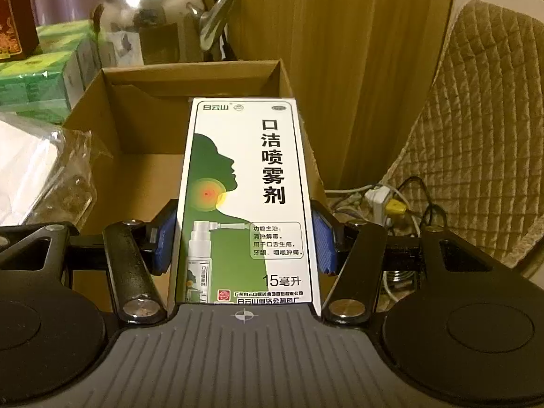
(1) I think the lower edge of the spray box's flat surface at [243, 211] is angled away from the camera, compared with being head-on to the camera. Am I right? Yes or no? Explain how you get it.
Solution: Normal (right, down, forward): [0.07, -0.52, -0.85]
Result: No.
